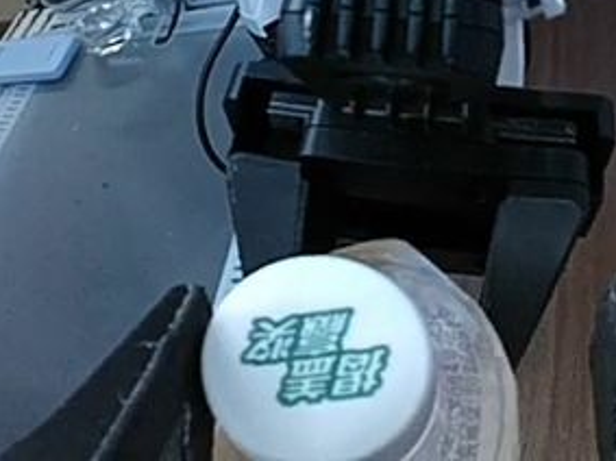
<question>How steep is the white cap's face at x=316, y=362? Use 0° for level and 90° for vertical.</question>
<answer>19°</answer>
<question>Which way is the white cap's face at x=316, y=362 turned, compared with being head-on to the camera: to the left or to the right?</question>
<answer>left</answer>
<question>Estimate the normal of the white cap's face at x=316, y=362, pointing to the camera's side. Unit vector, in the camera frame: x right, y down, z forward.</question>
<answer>(-0.21, -0.27, -0.94)</answer>
